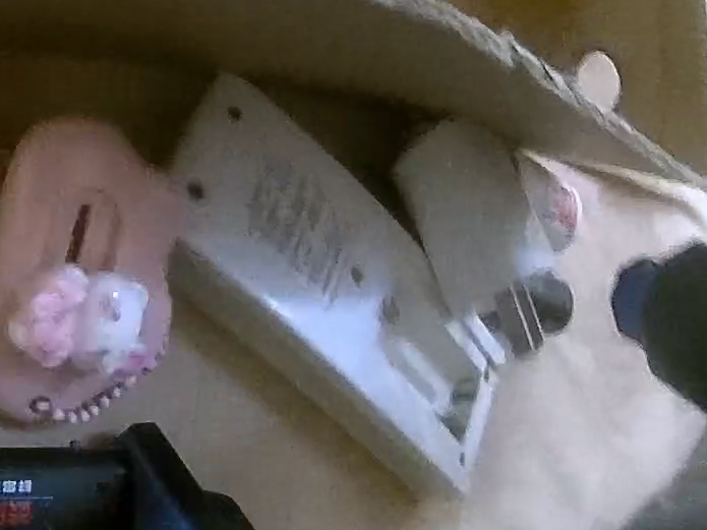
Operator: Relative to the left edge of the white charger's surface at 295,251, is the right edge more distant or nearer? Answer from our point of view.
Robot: More distant
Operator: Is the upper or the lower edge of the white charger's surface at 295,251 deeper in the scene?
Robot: Upper
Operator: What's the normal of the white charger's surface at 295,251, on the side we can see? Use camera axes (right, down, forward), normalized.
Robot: x=0.64, y=-0.10, z=-0.76
